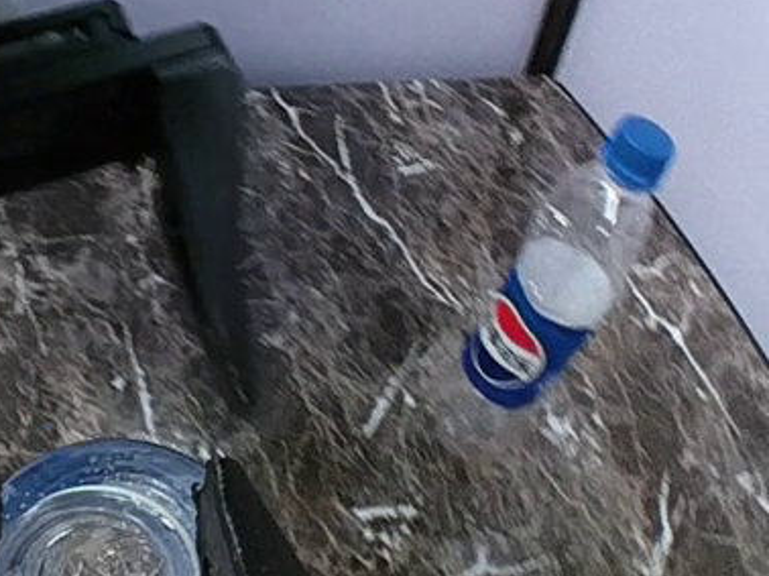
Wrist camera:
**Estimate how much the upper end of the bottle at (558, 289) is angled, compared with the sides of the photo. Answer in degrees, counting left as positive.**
-32

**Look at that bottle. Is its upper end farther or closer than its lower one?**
closer

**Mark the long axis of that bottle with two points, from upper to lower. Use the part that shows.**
(651, 121) and (447, 444)

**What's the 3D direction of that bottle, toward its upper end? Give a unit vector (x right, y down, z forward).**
(0.32, -0.68, -0.66)

